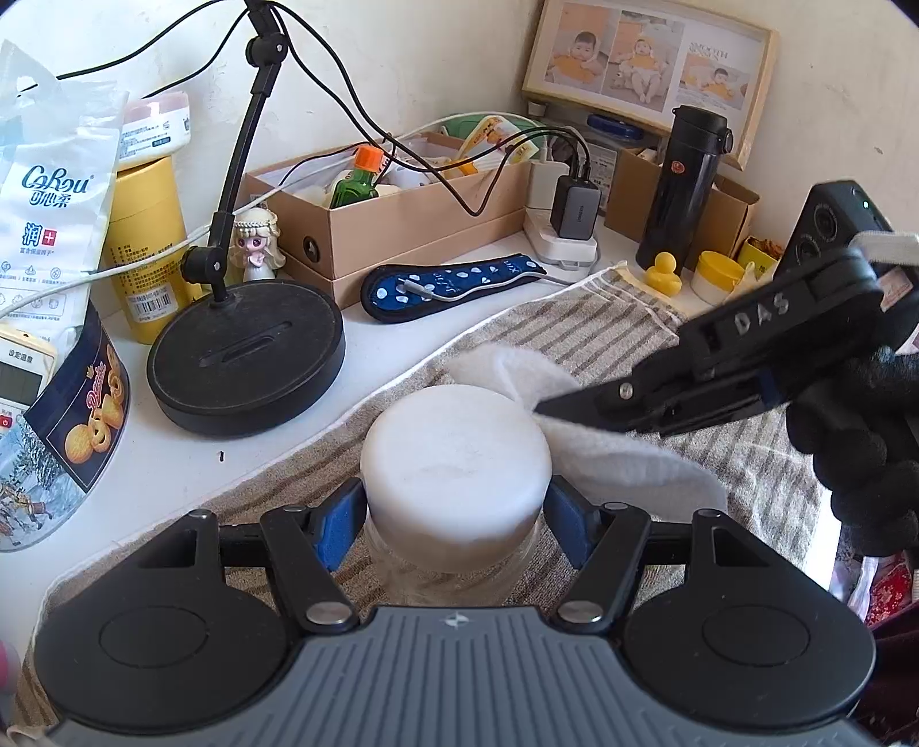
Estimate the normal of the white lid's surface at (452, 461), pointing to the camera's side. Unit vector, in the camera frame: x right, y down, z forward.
(0.04, -0.70, -0.71)
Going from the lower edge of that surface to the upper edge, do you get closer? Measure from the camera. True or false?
False.
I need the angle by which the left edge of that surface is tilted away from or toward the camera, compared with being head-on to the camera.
2° toward.
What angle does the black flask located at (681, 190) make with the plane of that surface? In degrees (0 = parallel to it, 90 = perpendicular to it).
87°.
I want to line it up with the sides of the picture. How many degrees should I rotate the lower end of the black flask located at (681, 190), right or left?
Turn it 19° right.
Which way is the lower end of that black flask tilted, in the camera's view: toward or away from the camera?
Away.
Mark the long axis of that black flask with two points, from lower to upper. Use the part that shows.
(651, 271) and (706, 109)
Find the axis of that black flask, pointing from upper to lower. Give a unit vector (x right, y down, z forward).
(-0.10, 0.70, 0.71)
